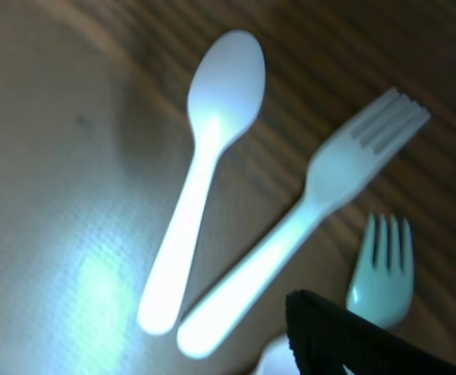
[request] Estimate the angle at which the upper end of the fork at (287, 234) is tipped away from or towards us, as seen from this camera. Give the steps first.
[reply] Ends: upper (406, 94); lower (184, 353)
Axis, lower to upper (right, down, forward): (0.59, -0.80, -0.08)
Result: Towards us by 6 degrees.
